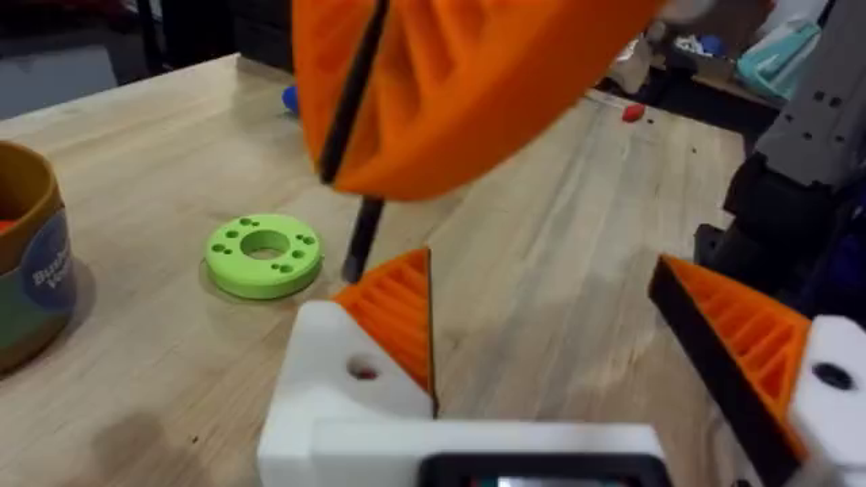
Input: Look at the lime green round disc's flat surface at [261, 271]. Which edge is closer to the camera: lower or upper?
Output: lower
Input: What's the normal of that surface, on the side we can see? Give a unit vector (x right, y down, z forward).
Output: [0.16, -0.78, -0.61]
